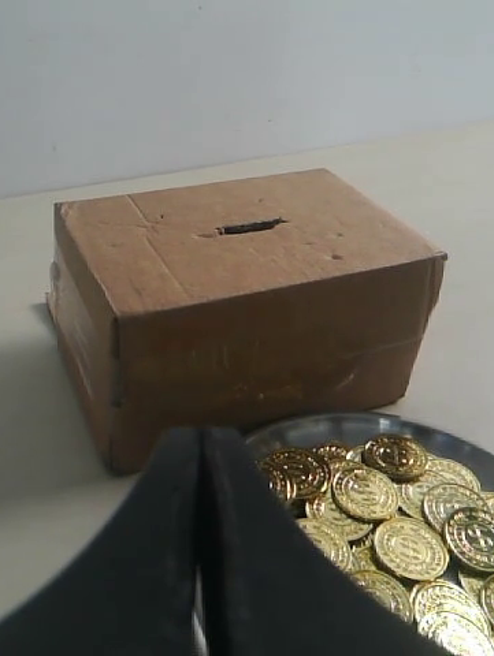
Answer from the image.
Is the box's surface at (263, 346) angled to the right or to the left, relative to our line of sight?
Right.
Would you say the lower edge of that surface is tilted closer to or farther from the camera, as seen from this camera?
Farther.
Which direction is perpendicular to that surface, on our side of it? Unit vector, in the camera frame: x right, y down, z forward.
[0.44, 0.53, -0.72]
